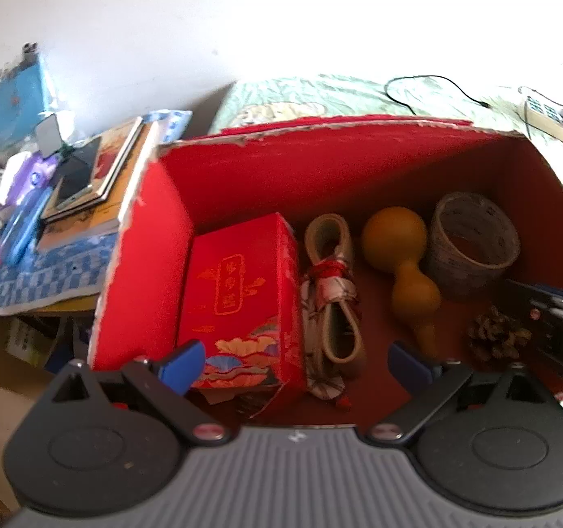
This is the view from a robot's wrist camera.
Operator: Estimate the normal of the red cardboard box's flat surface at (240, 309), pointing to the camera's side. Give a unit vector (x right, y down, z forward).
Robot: [-0.38, -0.46, -0.80]
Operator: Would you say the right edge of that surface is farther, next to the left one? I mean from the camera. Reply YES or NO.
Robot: NO
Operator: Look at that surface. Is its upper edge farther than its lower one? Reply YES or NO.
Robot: YES
